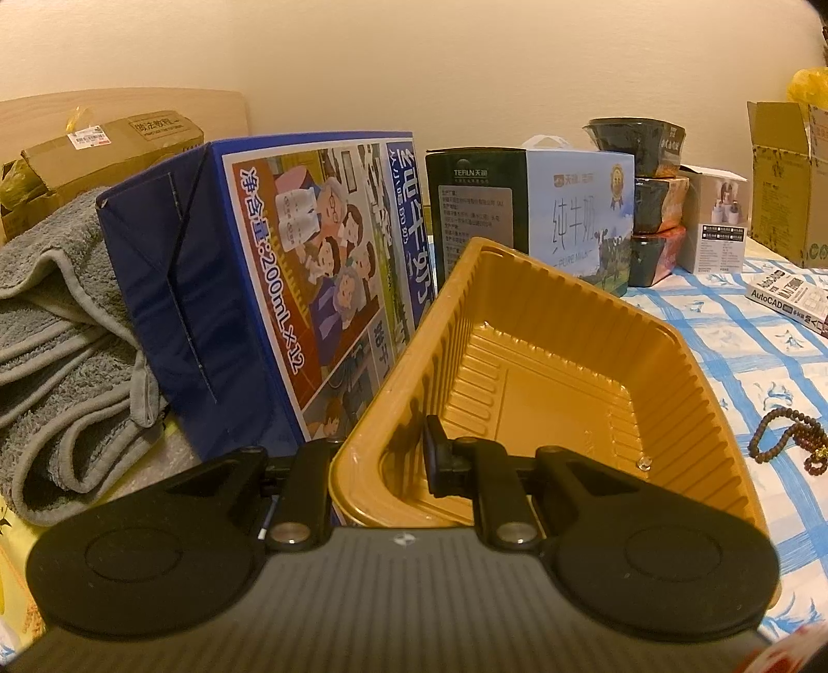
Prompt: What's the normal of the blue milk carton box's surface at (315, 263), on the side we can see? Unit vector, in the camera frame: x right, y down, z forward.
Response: (0.96, 0.01, -0.29)

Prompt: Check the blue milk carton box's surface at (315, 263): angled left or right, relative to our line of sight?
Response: Right.

